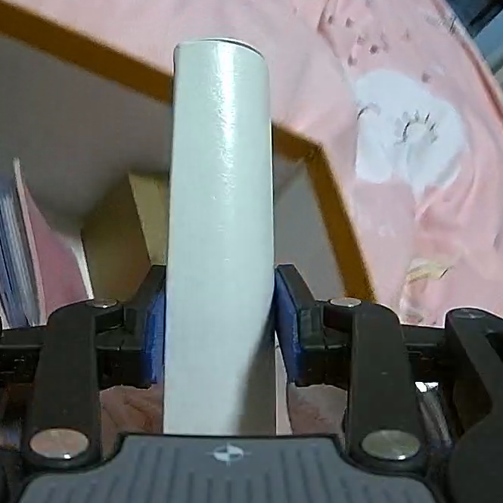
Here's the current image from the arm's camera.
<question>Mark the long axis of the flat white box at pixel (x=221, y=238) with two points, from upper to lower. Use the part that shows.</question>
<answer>(x=227, y=39) and (x=215, y=435)</answer>
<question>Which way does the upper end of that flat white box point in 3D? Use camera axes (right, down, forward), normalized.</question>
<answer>x=0.02, y=-0.99, z=0.14</answer>
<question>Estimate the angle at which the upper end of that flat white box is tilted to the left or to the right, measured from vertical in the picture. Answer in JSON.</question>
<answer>{"direction": "right", "degrees": 2}</answer>
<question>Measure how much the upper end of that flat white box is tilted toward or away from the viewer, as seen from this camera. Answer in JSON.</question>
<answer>{"direction": "away", "degrees": 10}</answer>
